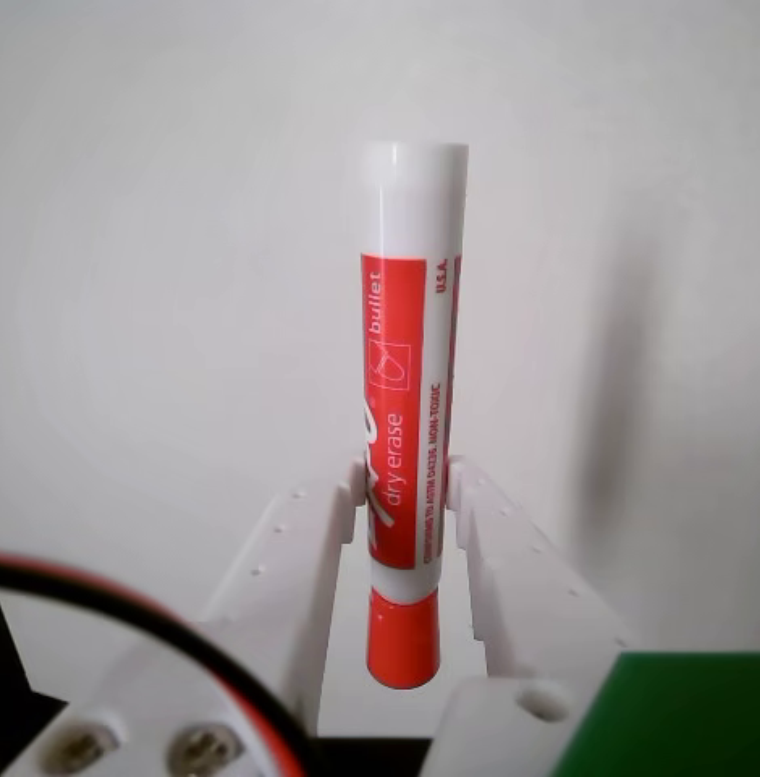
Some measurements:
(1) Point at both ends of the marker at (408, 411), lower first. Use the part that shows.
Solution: (402, 687) and (414, 143)
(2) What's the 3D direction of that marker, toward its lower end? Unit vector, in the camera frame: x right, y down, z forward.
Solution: [0.00, 0.92, 0.40]
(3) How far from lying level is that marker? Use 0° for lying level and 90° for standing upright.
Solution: 3 degrees
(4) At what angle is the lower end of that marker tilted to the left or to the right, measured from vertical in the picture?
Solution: 1 degree to the left
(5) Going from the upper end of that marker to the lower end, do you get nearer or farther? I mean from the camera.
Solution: Farther
